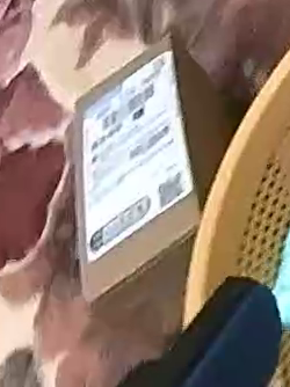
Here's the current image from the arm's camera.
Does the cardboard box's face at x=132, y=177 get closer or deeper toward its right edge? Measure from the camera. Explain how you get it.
Normal (right, down, forward): x=-0.64, y=-0.52, z=-0.56
Result: closer
